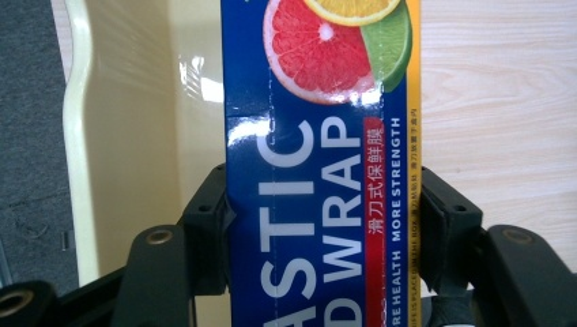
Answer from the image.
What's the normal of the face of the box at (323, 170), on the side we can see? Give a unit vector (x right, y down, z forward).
(0.00, 0.02, -1.00)
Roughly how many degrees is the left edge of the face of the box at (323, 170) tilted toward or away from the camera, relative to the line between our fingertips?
0 degrees
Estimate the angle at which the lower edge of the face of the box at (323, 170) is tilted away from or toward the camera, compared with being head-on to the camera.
away by 3 degrees
